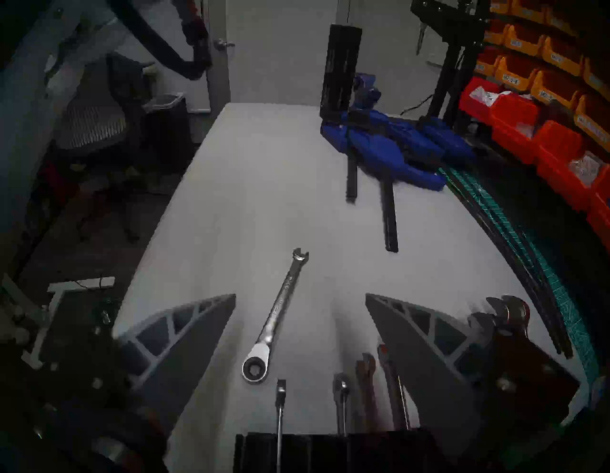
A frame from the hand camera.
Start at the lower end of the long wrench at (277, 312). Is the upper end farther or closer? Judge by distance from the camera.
Farther.
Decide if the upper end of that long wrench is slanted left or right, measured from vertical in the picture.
Right.
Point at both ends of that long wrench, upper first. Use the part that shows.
(303, 249) and (247, 381)
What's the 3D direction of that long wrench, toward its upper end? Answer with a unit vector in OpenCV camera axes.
(0.28, -0.63, 0.72)
